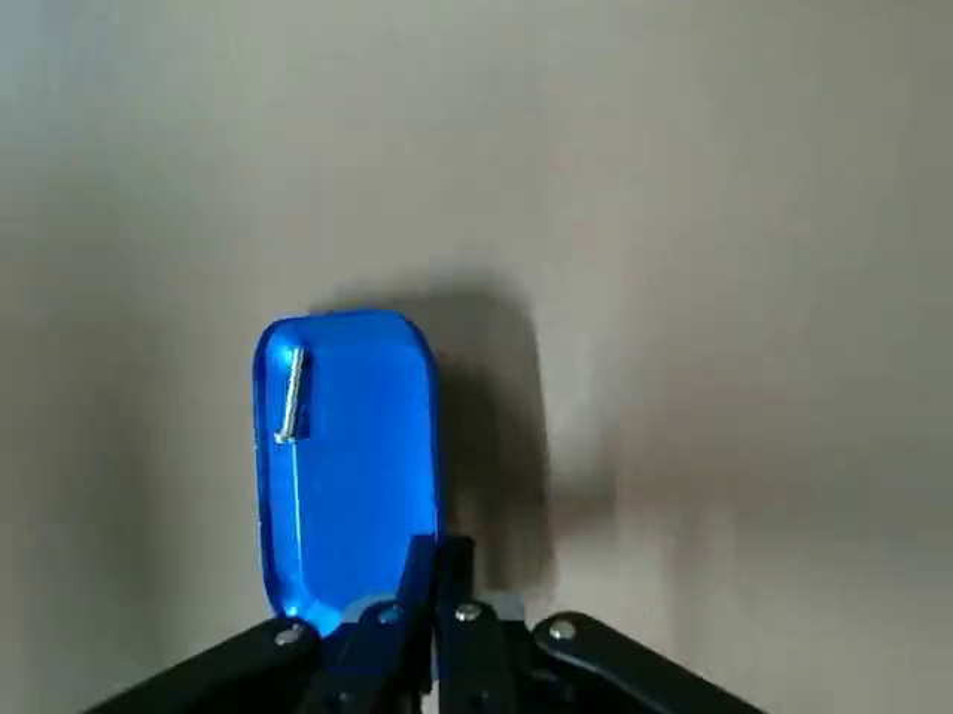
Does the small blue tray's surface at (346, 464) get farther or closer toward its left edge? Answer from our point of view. farther
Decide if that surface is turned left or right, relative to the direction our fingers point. left
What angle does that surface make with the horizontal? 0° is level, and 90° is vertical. 20 degrees
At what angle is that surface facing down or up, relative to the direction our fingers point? 6 degrees up
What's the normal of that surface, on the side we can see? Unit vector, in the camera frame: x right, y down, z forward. x=-0.18, y=0.01, z=-0.98
